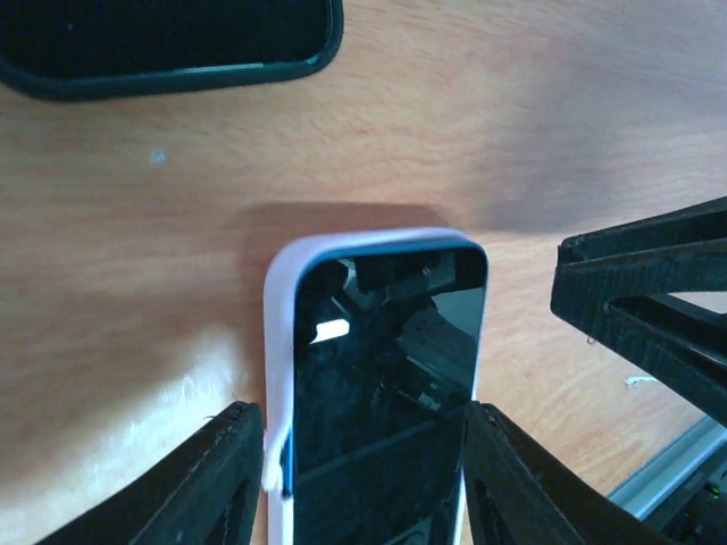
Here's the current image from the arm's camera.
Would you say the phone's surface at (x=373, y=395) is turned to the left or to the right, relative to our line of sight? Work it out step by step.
Normal (right, down, forward): (0.58, 0.19, -0.79)
Result: right
